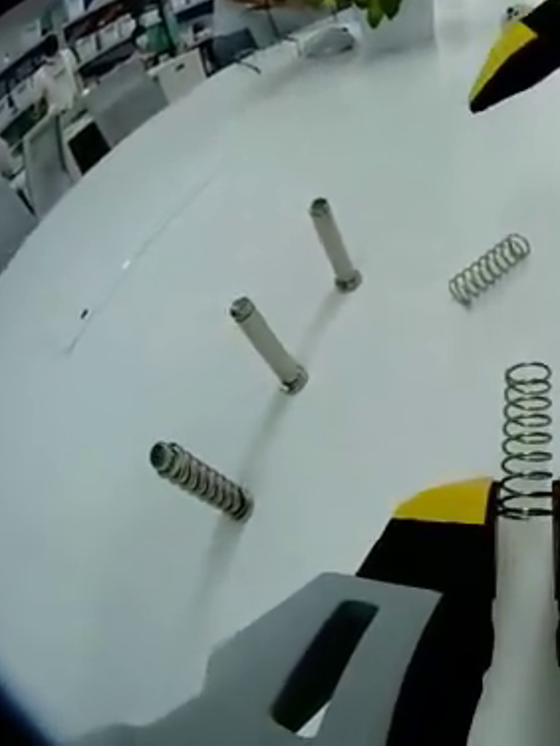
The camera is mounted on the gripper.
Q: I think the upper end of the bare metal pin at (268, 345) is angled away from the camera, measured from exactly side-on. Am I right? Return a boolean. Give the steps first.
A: Ends: upper (236, 300); lower (301, 387)
Axis, lower to upper (right, down, forward): x=-0.46, y=-0.53, z=-0.72
Result: false
